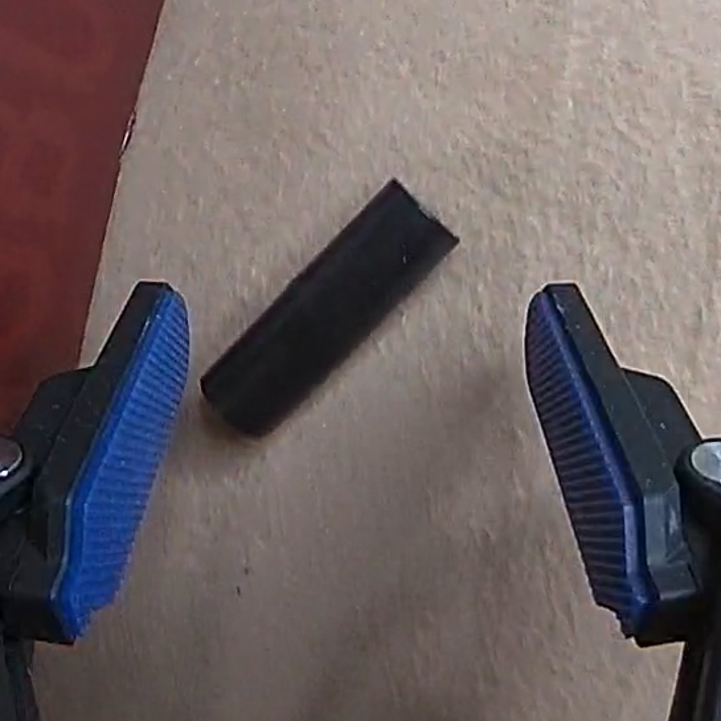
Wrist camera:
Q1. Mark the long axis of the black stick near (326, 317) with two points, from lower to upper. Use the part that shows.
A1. (221, 424) and (428, 208)

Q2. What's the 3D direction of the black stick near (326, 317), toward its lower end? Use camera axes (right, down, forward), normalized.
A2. [-0.67, 0.70, 0.25]

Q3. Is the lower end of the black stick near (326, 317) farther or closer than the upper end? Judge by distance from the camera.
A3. Farther.

